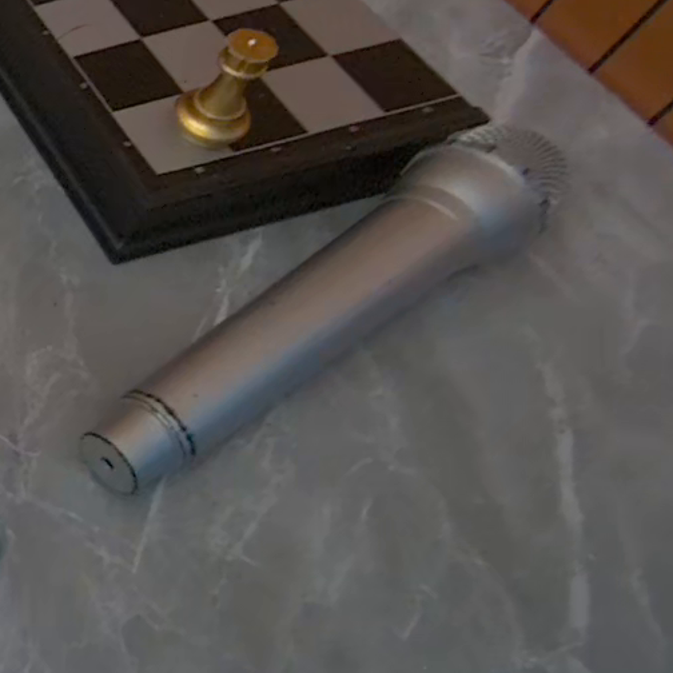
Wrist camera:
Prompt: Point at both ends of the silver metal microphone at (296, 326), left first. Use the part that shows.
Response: (96, 475) and (547, 139)

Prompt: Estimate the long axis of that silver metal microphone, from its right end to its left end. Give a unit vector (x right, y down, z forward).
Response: [-0.57, 0.52, -0.64]

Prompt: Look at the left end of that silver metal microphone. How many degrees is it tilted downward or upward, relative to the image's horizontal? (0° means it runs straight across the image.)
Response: Down by 37°

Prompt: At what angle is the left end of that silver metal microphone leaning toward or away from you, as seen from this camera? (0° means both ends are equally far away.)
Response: Toward by 41°

